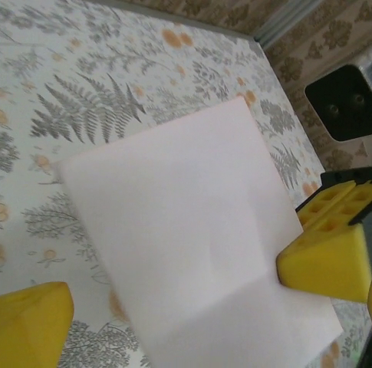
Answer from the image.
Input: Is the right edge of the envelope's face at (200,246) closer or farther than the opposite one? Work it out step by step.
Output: Normal (right, down, forward): x=0.32, y=-0.10, z=-0.94
Result: Farther.
